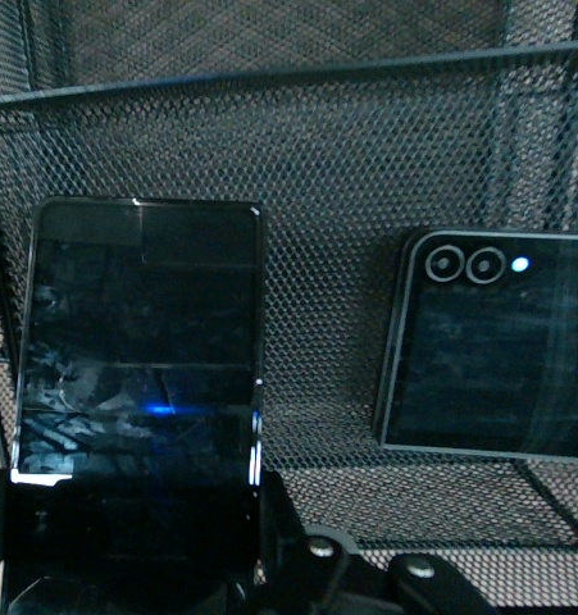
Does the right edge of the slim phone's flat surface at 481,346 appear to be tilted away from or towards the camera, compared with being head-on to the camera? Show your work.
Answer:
Normal (right, down, forward): [0.11, 0.27, -0.96]
Result: Away from the camera
